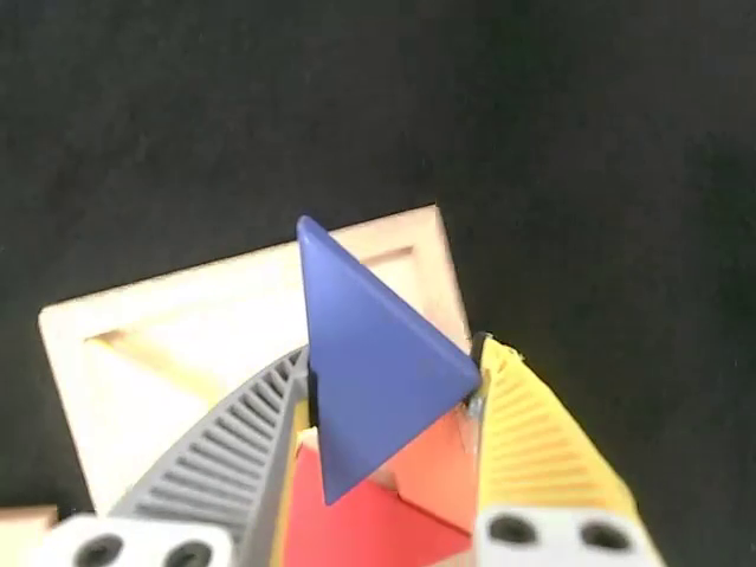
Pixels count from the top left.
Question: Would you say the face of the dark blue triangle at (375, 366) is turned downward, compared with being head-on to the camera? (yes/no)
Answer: yes

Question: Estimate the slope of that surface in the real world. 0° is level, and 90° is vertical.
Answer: 31°

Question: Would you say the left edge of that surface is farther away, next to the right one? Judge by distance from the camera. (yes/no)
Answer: yes

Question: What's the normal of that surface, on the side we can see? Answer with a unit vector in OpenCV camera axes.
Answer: (-0.21, 0.35, -0.91)

